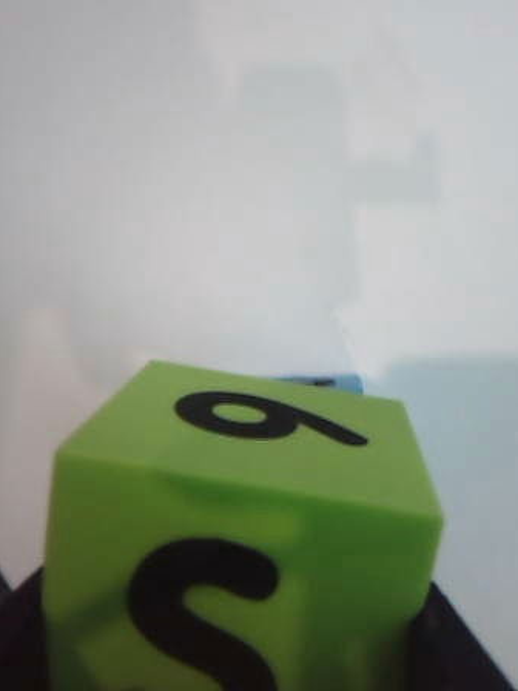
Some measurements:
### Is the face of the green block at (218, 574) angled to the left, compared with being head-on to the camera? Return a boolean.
True

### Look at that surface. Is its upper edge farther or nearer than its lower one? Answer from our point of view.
Nearer.

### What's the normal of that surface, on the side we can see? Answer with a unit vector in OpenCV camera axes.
x=-0.09, y=0.18, z=-0.98

